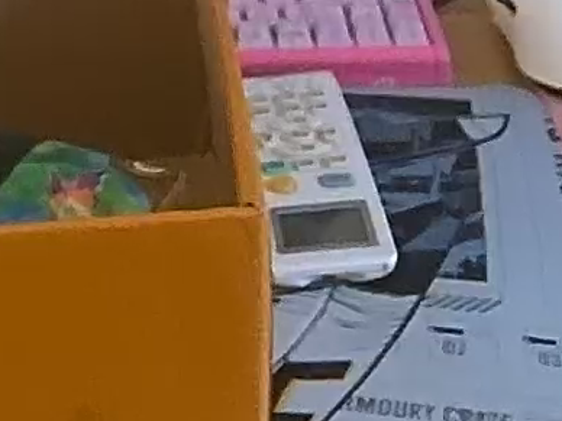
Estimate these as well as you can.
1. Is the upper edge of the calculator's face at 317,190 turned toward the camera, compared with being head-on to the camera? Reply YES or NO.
NO
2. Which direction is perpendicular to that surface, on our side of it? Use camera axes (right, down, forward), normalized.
[-0.02, -0.81, -0.59]
